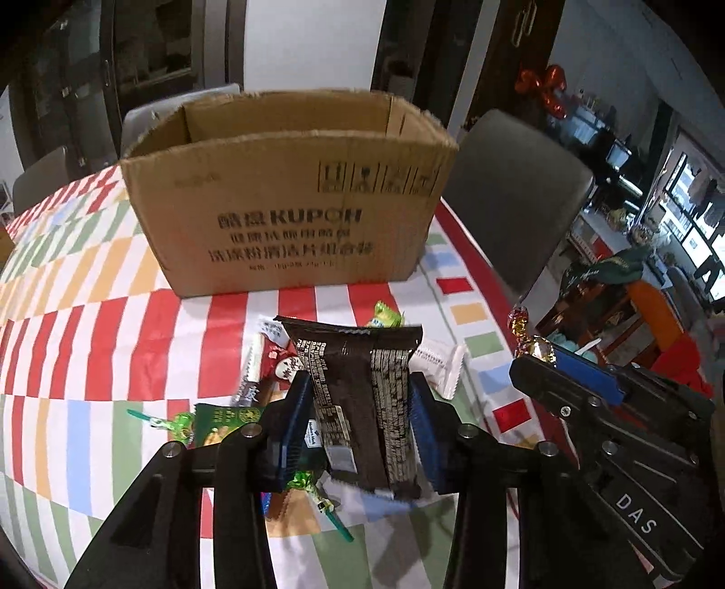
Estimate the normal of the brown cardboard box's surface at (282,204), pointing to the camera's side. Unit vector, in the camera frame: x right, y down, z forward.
x=0.17, y=0.81, z=-0.56
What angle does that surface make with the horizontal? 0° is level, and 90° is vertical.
88°
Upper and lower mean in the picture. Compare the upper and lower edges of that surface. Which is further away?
Lower
